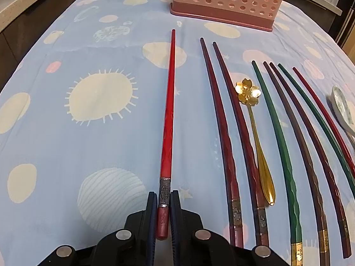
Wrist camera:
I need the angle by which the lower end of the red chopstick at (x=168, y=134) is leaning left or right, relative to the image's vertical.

3 degrees left.

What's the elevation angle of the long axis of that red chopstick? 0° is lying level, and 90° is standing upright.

0 degrees.

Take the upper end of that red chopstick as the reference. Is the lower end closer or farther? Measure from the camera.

Closer.

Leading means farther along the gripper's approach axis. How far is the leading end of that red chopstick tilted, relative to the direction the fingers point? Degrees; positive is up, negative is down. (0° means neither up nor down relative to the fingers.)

47

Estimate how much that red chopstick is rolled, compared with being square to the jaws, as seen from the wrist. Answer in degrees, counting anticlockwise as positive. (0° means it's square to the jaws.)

-5

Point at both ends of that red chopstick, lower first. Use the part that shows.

(x=161, y=239) and (x=173, y=29)

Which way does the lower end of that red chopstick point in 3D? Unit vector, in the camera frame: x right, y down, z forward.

(-0.02, 0.84, -0.53)

